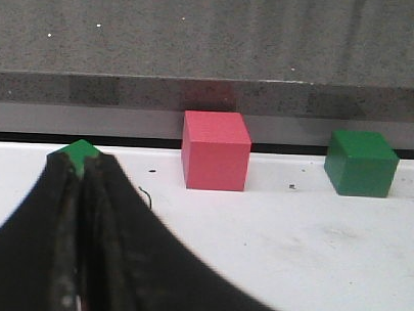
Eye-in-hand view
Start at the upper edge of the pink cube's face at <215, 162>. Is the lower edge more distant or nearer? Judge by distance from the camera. more distant
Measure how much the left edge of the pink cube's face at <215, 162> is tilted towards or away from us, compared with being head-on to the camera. 8 degrees towards
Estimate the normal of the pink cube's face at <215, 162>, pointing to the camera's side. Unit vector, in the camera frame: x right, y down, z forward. (0.10, 0.58, -0.81)
